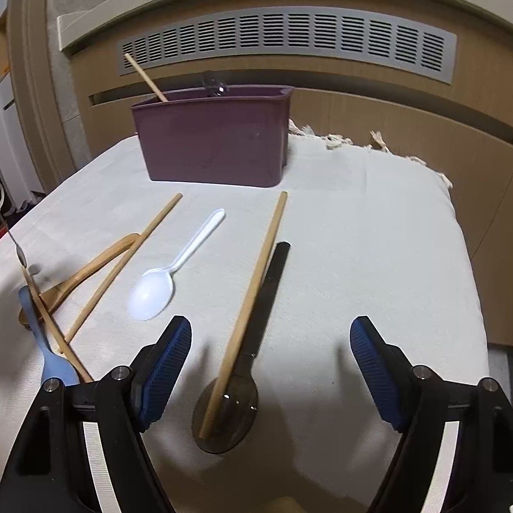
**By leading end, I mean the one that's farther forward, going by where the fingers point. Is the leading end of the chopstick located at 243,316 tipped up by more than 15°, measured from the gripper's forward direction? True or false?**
True

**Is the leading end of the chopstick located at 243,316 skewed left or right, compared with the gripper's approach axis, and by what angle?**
Right by 13°

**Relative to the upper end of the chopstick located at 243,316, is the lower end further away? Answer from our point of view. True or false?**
False

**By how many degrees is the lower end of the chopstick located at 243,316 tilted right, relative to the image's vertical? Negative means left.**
-19

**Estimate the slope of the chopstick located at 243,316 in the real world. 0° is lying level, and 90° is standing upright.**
3°

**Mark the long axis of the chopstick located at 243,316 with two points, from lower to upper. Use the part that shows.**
202,439 and 286,191

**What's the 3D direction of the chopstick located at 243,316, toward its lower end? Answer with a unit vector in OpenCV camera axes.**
[-0.25, 0.66, -0.71]

